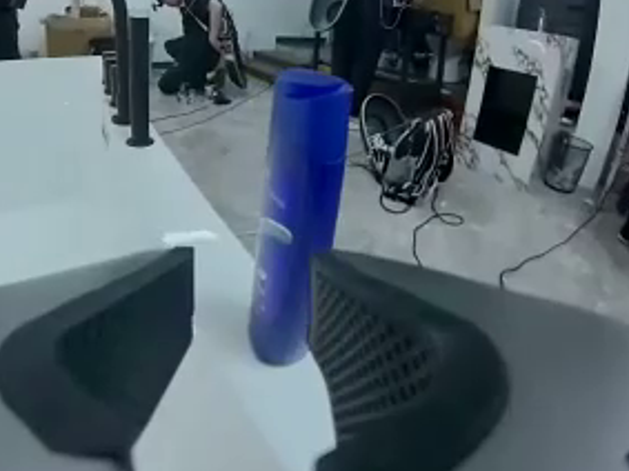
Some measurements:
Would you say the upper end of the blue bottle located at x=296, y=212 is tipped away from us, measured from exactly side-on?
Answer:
No
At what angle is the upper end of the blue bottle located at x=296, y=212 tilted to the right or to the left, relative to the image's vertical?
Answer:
11° right
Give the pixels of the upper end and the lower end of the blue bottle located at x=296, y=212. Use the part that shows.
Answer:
x=319, y=70 and x=264, y=363
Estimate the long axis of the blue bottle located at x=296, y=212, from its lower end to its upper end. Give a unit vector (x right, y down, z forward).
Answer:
(0.18, -0.78, -0.60)
